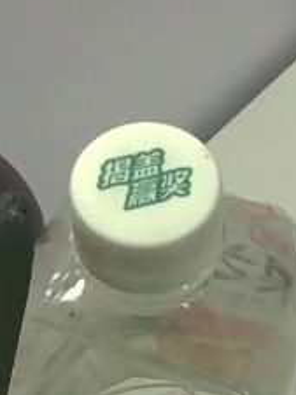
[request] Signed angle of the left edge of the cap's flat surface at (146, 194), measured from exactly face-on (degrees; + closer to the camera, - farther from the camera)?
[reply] -4
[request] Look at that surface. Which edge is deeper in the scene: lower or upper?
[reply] Upper
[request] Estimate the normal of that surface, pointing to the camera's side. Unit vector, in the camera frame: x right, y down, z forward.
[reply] (-0.05, -0.47, -0.88)
